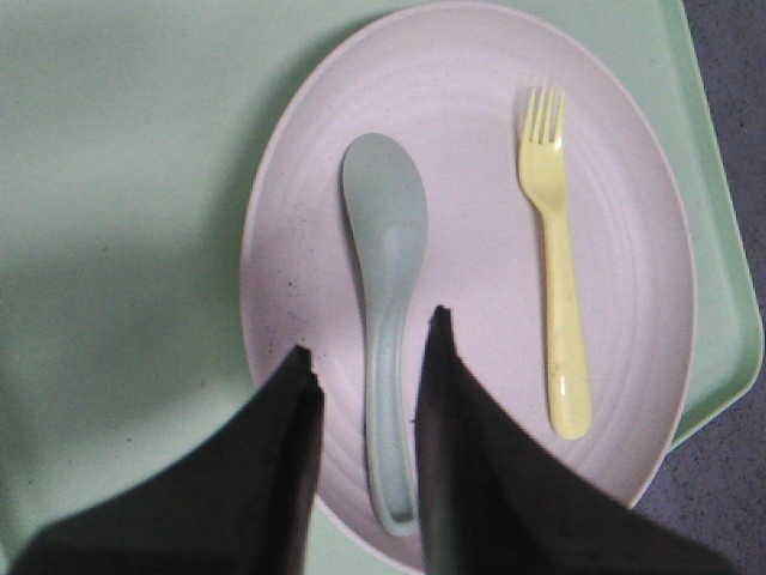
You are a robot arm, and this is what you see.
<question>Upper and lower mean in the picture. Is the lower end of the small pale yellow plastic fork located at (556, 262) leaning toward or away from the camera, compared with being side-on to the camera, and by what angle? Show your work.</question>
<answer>Ends: lower (579, 437); upper (536, 90)
Axis, upper to lower (right, down, forward): [0.10, 0.99, -0.03]
Result: toward by 2 degrees</answer>
